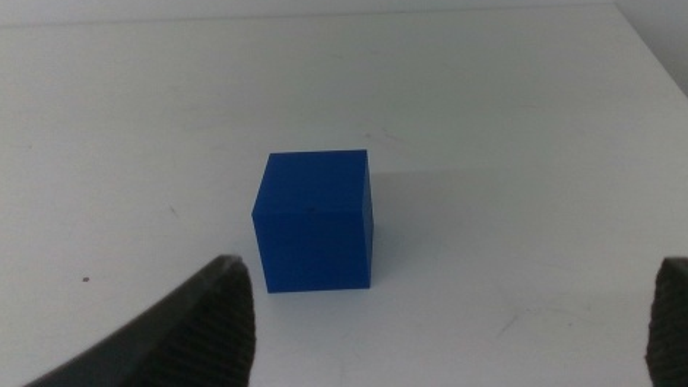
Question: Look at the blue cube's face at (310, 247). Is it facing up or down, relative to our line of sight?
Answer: Down.

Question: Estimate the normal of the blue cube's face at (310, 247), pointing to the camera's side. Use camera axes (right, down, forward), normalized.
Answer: x=-0.05, y=0.63, z=-0.77

